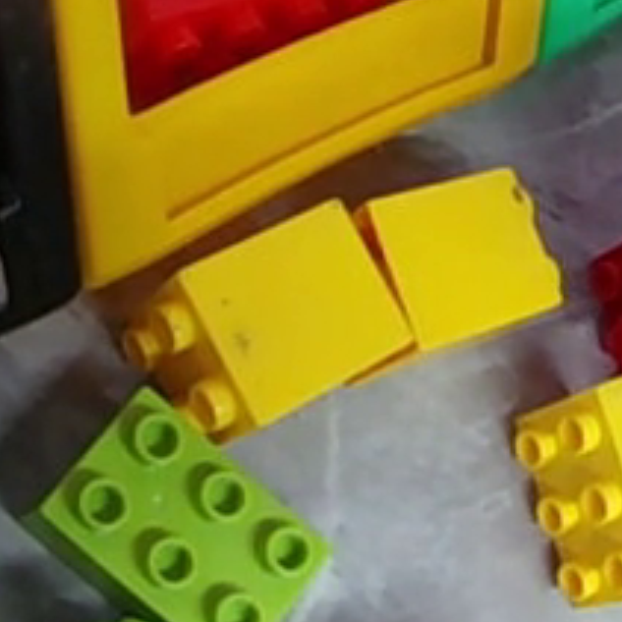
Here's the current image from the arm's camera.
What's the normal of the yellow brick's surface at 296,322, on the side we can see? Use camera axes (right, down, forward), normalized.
x=0.44, y=-0.25, z=-0.86
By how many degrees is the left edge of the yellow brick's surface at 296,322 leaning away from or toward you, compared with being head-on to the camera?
26 degrees toward.
